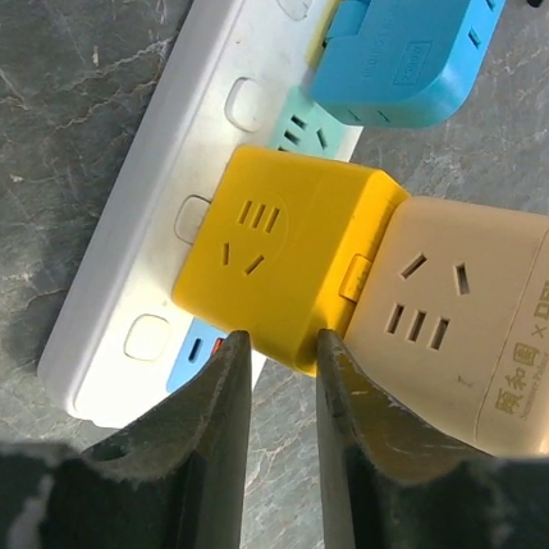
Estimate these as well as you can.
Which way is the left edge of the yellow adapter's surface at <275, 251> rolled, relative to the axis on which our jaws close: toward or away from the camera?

away from the camera

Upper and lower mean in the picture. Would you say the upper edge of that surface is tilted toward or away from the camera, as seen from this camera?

away from the camera

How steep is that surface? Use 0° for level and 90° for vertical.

85°

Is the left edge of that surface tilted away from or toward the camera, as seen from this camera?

away from the camera

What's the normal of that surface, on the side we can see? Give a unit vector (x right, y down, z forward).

[-0.56, -0.28, -0.78]

